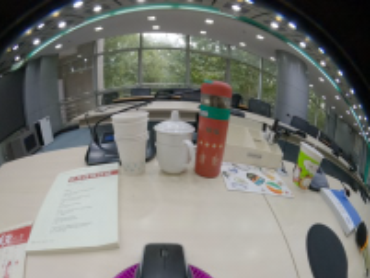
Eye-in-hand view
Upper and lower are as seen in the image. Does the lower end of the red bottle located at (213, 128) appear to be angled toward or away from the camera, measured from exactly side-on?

Away from the camera

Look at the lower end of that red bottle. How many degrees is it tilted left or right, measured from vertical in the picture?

Left by 7 degrees

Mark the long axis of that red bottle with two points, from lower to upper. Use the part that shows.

(205, 177) and (217, 81)

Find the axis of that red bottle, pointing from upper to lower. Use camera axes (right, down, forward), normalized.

x=-0.08, y=0.97, z=0.24

